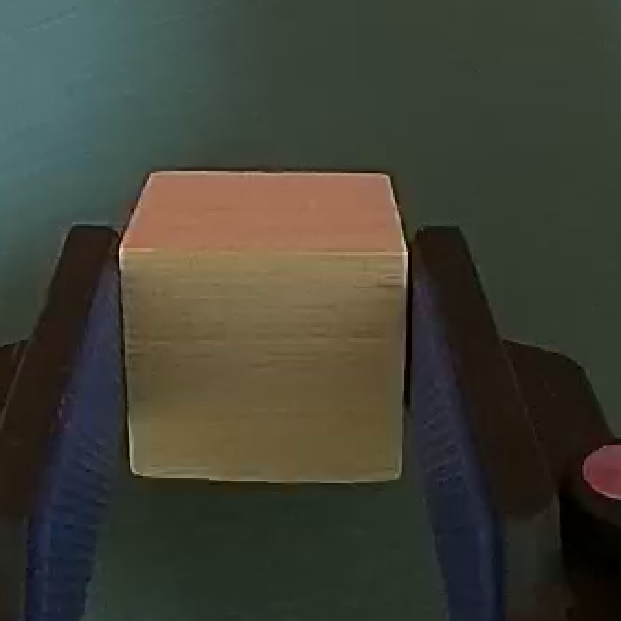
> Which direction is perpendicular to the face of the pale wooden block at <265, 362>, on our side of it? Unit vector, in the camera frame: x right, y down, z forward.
x=0.02, y=0.46, z=-0.89
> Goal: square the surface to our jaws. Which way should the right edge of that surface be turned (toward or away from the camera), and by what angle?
Turn it away from the camera by 1°.
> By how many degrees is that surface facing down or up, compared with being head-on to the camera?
Down by 30°.
